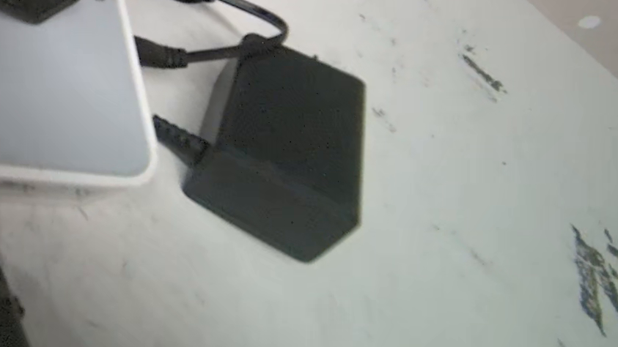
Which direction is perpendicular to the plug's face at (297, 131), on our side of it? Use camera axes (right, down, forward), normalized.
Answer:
x=0.68, y=-0.35, z=-0.65
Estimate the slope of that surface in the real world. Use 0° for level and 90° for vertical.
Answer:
9 deg
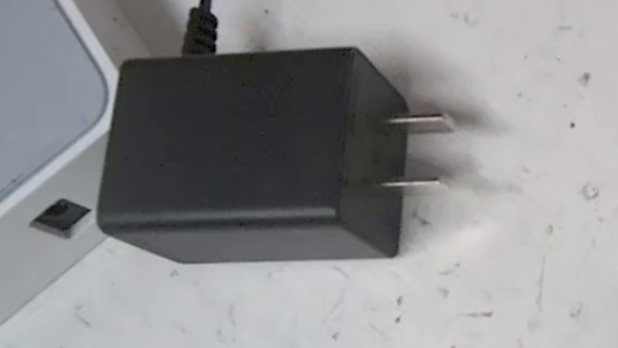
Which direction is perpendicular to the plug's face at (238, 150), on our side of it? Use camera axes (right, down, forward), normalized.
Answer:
x=-0.49, y=-0.32, z=-0.81
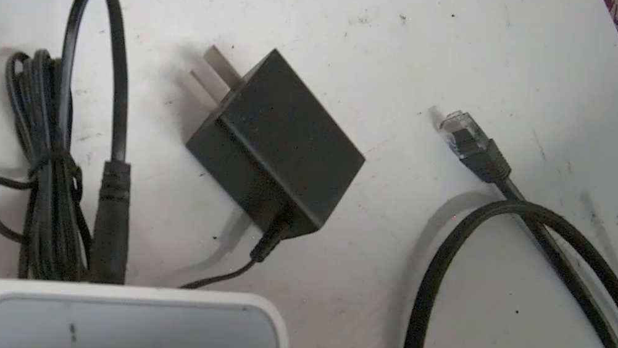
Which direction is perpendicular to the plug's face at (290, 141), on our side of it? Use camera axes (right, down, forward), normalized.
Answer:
x=0.70, y=-0.27, z=-0.66
